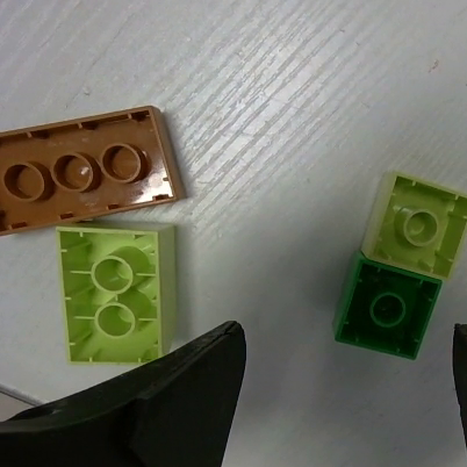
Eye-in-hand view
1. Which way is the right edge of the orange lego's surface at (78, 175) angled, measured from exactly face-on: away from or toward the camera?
Toward
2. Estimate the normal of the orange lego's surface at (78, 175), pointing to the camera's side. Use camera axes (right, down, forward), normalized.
[-0.12, 0.18, -0.98]
